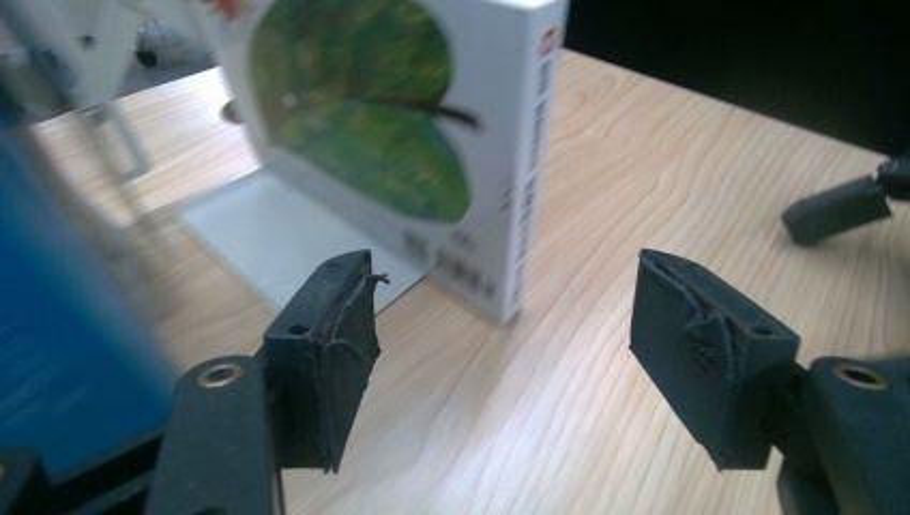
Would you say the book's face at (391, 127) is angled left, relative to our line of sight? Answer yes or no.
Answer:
Yes.
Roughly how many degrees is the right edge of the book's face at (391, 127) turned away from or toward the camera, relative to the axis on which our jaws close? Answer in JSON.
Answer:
{"direction": "toward", "degrees": 40}
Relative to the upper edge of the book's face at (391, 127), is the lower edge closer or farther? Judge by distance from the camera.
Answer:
Farther.
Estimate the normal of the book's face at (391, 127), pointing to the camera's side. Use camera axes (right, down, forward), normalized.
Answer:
(-0.64, 0.53, -0.56)
